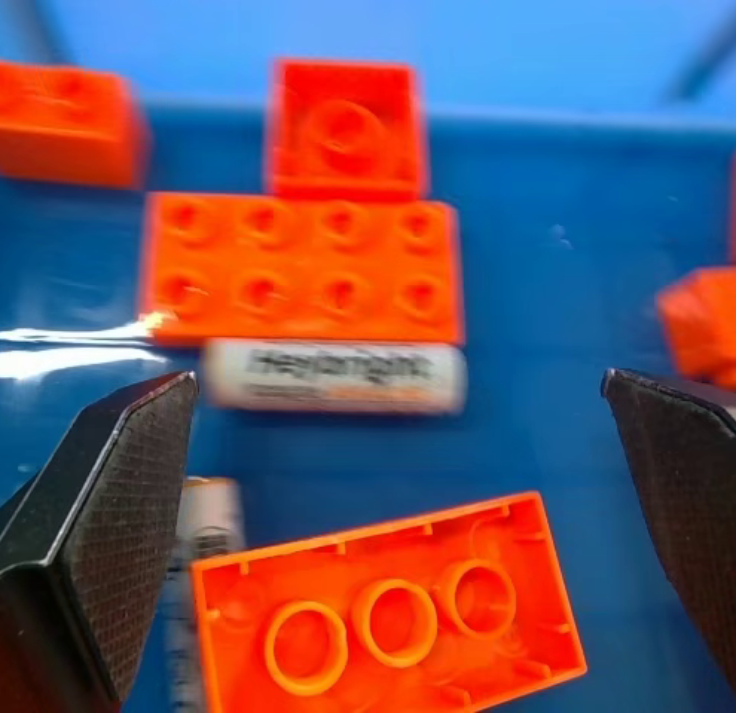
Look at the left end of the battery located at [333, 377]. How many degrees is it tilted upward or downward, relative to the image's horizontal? 3° up
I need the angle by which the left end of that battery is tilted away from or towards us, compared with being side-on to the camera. 5° towards
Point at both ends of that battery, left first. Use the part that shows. [203, 371] and [466, 384]
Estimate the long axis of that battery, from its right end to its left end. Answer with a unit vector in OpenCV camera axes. x=-0.99, y=-0.05, z=-0.14
